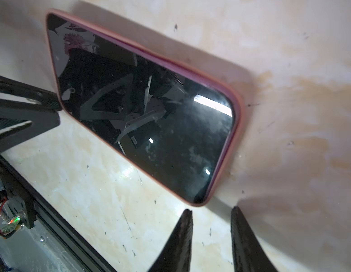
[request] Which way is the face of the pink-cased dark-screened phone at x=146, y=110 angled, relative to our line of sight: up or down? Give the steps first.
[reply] Normal (right, down, forward): [-0.59, 0.32, -0.74]
Result: Down
